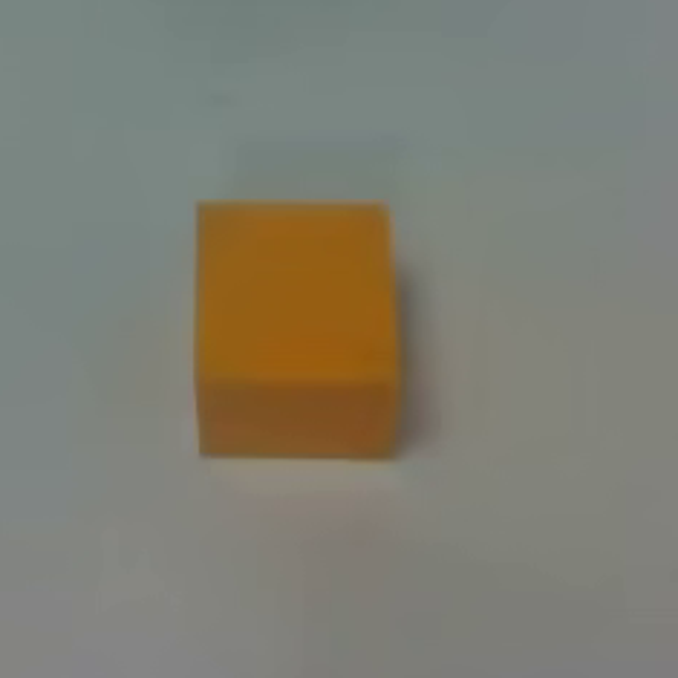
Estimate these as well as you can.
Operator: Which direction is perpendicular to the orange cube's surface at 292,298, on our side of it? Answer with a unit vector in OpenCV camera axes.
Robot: x=0.04, y=-0.43, z=-0.90
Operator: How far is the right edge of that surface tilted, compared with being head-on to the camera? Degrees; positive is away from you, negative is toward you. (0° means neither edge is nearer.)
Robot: 1
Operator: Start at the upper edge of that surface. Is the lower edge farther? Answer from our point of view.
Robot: No.
